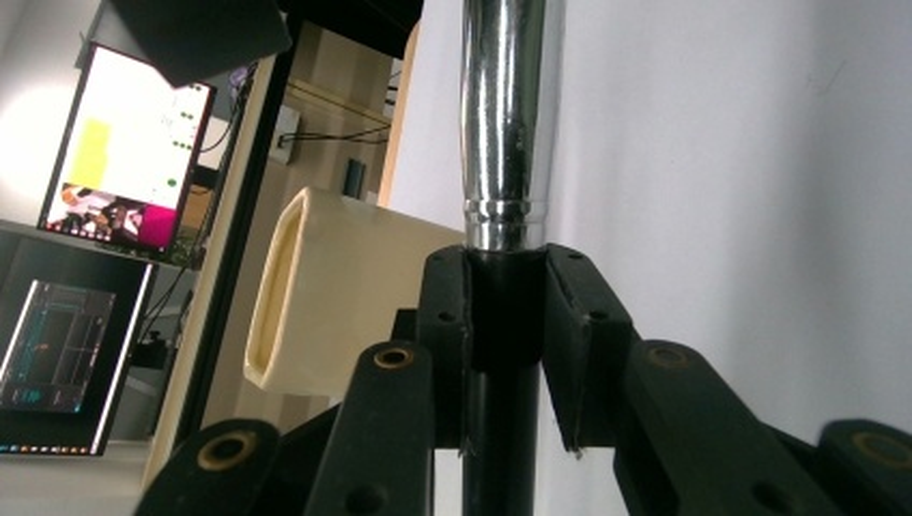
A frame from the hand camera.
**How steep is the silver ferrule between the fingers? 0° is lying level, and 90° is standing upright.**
18°

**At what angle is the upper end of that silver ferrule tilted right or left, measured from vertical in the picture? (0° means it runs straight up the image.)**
right by 2°

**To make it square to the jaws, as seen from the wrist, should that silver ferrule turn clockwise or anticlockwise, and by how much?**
turn it anticlockwise by 1°

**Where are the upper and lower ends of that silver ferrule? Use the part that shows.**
516,0 and 505,251

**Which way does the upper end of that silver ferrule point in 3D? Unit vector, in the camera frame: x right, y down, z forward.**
x=0.02, y=-0.97, z=-0.23

